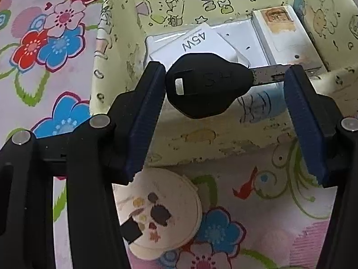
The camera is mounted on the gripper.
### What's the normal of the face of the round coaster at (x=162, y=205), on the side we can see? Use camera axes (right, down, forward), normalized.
[-0.18, -0.34, -0.92]

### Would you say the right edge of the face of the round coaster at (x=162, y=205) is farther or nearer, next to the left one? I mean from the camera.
nearer

